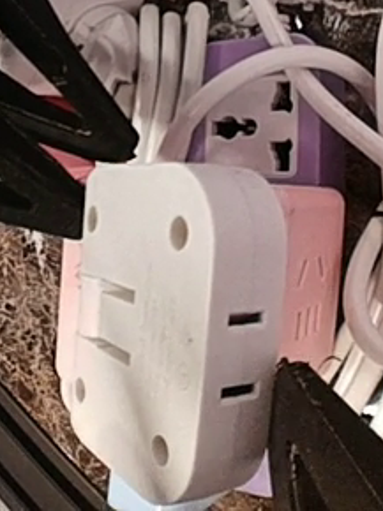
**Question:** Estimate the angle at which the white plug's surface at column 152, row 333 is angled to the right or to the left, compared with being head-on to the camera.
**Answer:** left by 56°

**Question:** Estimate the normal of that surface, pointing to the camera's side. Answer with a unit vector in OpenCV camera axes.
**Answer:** (-0.79, 0.00, -0.61)

